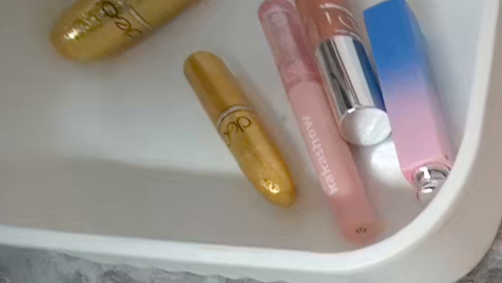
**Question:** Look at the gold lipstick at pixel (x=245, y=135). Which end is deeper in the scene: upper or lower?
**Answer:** upper

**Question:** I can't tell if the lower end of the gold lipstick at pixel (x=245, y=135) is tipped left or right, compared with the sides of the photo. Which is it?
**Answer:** right

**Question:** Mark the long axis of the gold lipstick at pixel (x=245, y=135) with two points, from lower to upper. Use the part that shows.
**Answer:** (x=288, y=206) and (x=194, y=52)

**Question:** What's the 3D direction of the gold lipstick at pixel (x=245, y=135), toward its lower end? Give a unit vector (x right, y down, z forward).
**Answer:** [0.37, 0.71, -0.60]

